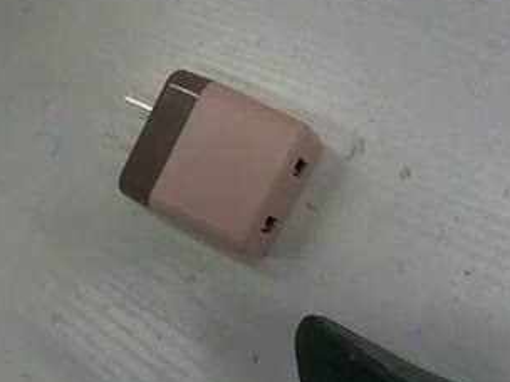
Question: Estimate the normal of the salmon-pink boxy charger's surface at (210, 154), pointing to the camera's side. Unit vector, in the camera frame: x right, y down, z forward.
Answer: x=-0.22, y=-0.15, z=-0.96

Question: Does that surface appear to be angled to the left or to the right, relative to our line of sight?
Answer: to the left

